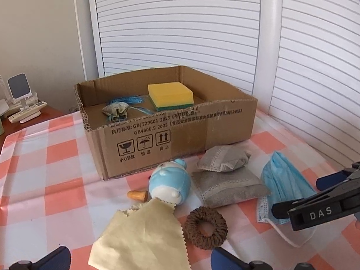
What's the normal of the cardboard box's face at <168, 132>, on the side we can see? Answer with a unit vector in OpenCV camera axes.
[0.48, 0.47, -0.74]

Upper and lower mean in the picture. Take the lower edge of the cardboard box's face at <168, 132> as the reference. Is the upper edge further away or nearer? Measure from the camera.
Nearer.

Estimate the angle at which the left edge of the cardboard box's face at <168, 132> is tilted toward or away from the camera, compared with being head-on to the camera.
Toward the camera by 30°.

